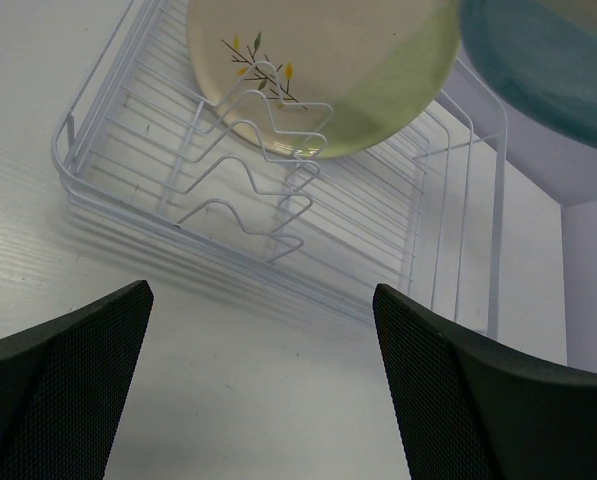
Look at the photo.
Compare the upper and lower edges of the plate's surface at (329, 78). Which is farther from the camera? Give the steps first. Normal (right, down, forward): [-0.01, 0.77, -0.64]
Result: Lower
